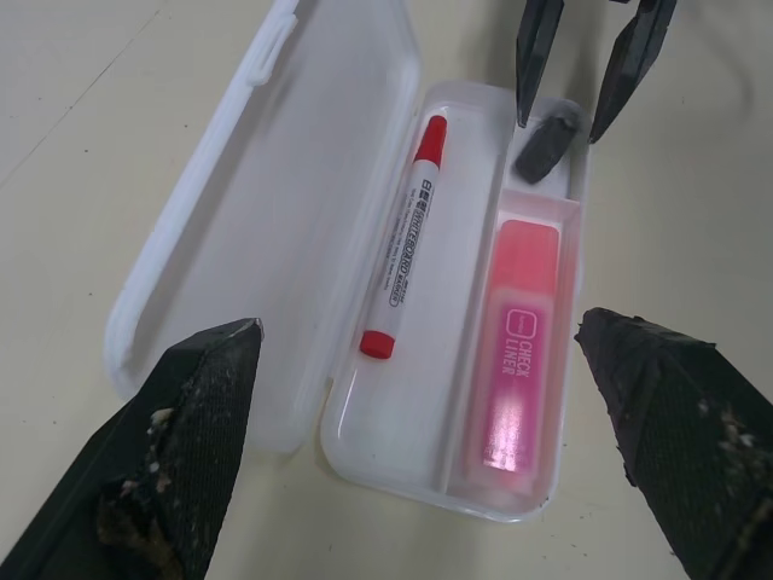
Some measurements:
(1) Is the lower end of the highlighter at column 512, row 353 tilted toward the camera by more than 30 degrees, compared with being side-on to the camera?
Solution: no
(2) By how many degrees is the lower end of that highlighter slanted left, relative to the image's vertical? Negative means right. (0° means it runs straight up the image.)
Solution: 7
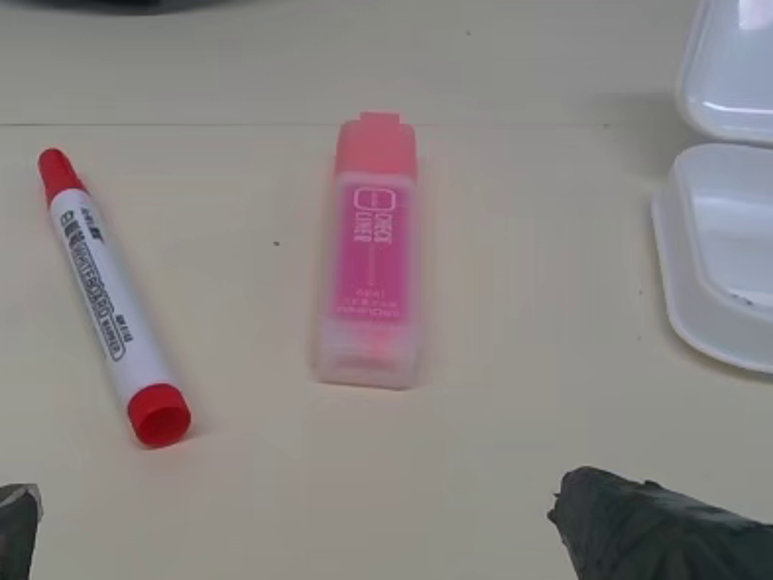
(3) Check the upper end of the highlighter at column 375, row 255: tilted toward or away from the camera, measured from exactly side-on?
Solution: away from the camera
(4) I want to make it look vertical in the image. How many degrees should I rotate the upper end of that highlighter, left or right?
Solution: turn it left by 2 degrees
